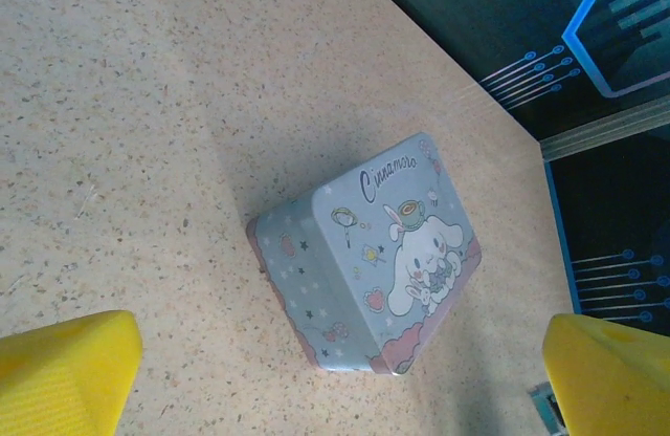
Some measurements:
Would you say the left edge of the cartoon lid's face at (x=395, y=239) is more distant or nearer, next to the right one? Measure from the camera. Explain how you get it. Normal (right, down, forward): x=0.69, y=-0.23, z=-0.69
Result: Nearer.
